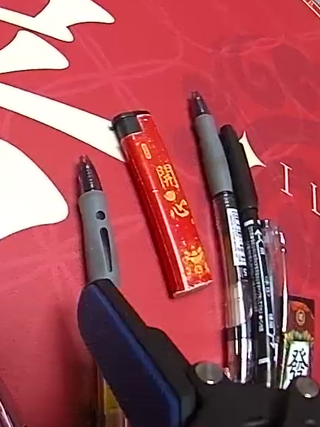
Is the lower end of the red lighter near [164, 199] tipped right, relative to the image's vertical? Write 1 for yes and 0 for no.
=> 1
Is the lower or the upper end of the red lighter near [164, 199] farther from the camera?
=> the upper end
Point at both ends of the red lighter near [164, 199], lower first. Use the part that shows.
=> [190, 292] and [129, 109]
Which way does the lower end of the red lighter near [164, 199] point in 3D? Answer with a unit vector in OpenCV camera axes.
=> [0.33, 0.92, -0.23]
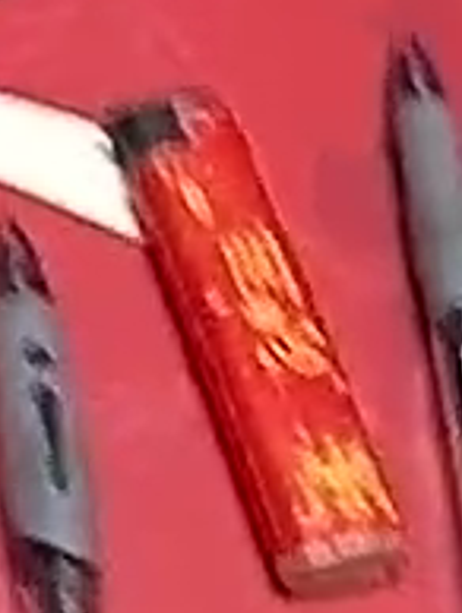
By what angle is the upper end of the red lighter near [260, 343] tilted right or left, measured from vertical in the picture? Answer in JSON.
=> {"direction": "left", "degrees": 22}
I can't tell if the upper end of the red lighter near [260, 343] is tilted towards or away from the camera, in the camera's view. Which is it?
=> away
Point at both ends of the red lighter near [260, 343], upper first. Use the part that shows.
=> [157, 93] and [358, 596]
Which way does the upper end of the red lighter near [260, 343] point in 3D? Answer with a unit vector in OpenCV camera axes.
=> [-0.33, -0.81, 0.48]
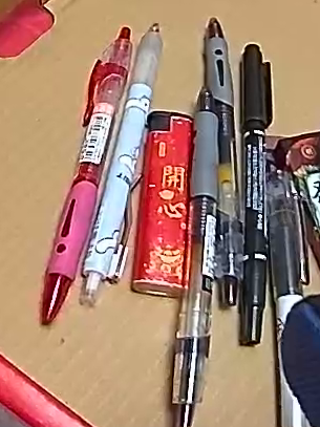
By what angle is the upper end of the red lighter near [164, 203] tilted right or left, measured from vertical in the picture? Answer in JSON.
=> {"direction": "right", "degrees": 4}
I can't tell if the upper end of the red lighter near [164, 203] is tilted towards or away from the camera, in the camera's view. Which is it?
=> away
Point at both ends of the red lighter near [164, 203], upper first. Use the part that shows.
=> [170, 111] and [156, 295]
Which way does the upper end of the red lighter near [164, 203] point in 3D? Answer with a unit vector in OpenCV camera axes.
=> [0.06, -0.88, 0.47]
